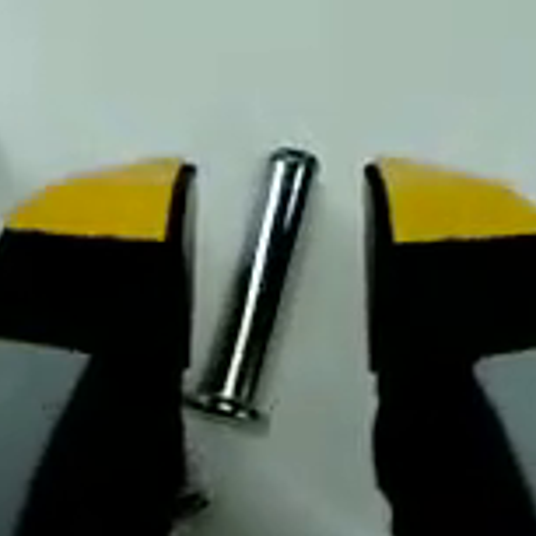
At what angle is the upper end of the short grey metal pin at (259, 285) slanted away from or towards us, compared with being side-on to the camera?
20° away.
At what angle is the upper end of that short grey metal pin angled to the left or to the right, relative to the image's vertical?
15° right.
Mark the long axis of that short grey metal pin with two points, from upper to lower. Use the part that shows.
(295, 147) and (221, 419)
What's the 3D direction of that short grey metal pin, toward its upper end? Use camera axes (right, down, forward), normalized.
[0.23, -0.91, 0.35]
